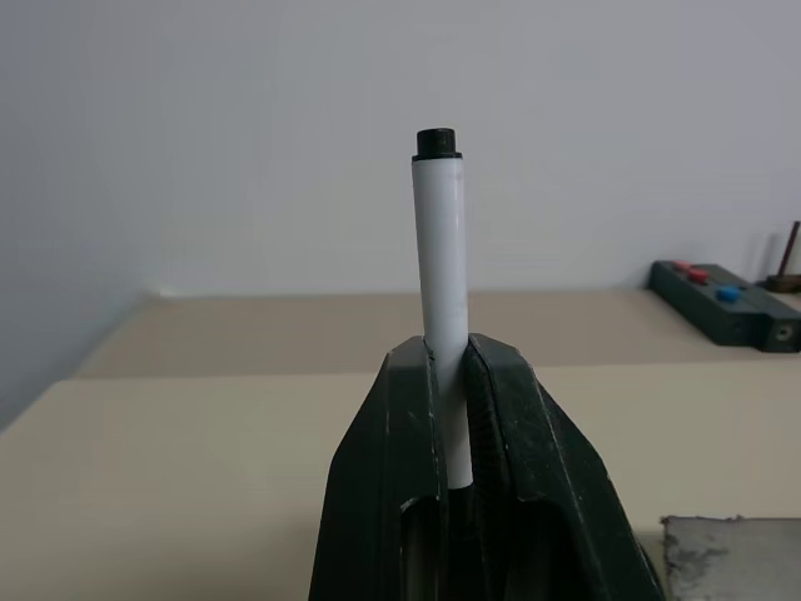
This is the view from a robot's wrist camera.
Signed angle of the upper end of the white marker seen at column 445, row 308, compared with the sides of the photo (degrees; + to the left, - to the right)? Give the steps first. Ends: upper column 433, row 129; lower column 457, row 488
Result: 4
